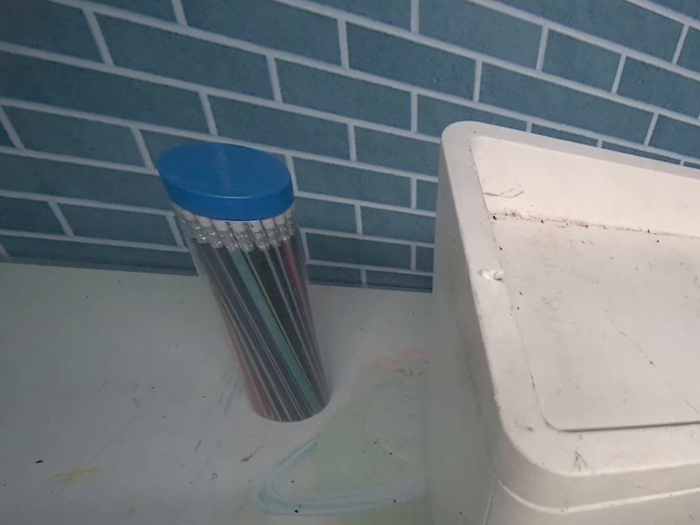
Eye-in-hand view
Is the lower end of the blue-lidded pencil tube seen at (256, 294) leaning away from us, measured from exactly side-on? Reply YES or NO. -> YES
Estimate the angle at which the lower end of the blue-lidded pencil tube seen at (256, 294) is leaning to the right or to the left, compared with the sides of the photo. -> 17 degrees right
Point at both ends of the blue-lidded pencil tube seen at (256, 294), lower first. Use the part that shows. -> (295, 420) and (210, 143)
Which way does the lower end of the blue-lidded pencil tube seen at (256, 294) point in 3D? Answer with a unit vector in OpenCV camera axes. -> x=0.04, y=0.84, z=0.54
